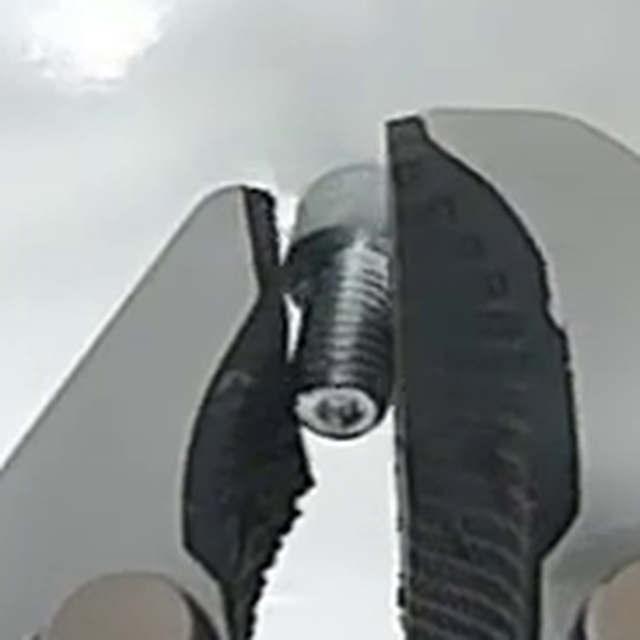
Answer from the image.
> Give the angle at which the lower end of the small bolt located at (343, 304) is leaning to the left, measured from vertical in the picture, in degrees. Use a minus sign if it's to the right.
2
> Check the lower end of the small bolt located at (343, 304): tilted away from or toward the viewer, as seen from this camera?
Toward the viewer
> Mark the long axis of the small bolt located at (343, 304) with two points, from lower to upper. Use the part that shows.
(338, 446) and (348, 164)
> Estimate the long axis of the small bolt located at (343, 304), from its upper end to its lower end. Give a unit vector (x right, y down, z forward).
(-0.03, 0.82, -0.57)
